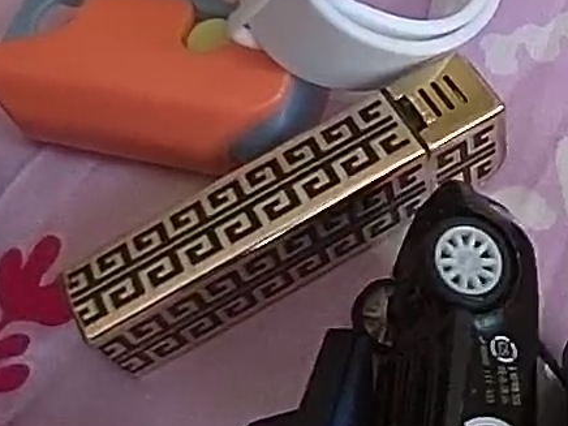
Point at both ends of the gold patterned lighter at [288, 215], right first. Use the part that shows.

[495, 90] and [84, 342]

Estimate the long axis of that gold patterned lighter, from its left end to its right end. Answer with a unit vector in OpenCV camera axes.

(0.85, -0.52, -0.01)

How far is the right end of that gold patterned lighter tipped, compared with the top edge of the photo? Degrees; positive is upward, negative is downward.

31

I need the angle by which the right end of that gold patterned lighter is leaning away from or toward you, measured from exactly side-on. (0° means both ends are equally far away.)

0 deg

